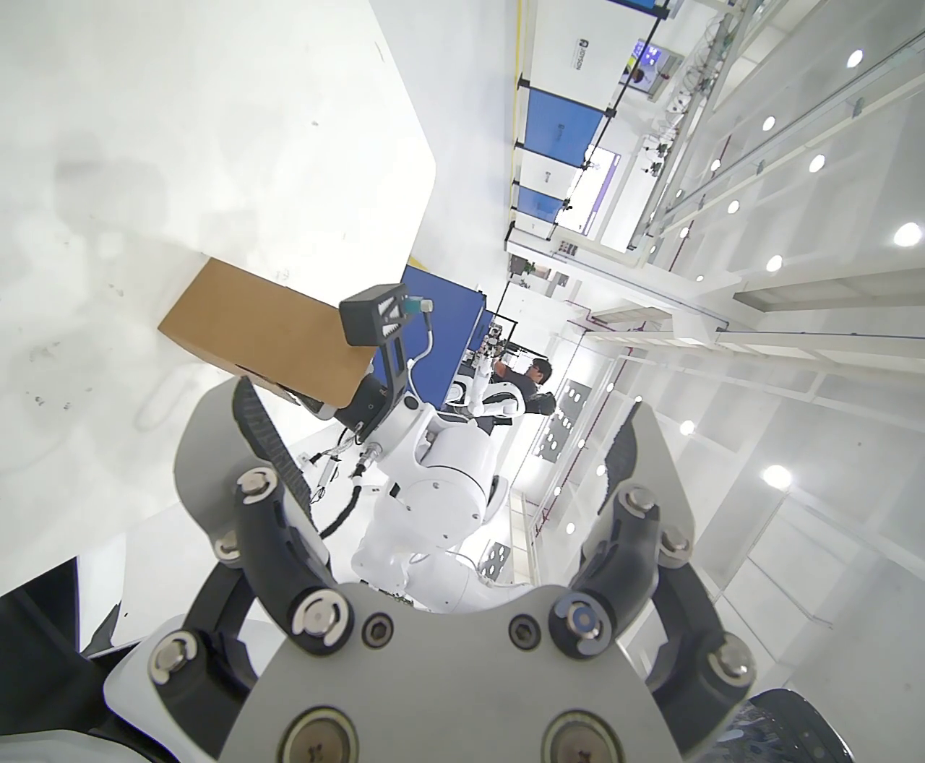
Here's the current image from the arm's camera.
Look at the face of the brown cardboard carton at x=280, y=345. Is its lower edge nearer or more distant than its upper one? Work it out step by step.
Normal (right, down, forward): (0.10, -0.27, -0.96)
Result: nearer
